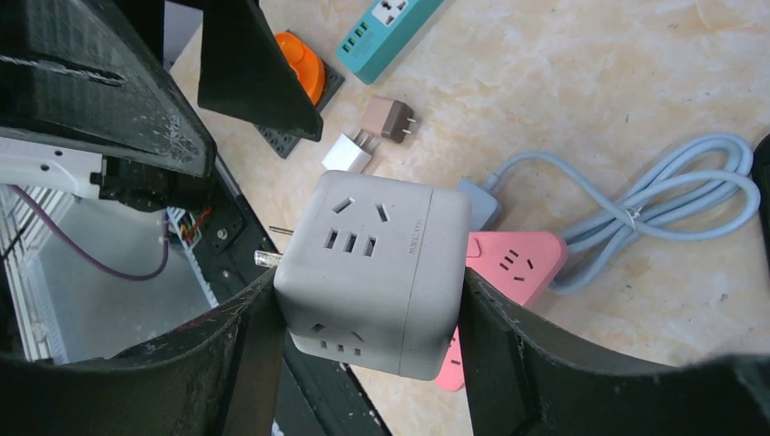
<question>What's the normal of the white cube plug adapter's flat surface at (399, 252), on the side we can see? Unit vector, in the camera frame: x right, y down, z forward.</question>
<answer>x=0.01, y=-0.65, z=-0.76</answer>
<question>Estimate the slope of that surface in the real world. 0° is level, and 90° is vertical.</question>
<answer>41 deg</answer>
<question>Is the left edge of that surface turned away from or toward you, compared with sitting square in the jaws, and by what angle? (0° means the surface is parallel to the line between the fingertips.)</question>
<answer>0 deg</answer>
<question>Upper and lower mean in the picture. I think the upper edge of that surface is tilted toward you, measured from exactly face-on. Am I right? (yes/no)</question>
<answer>No</answer>
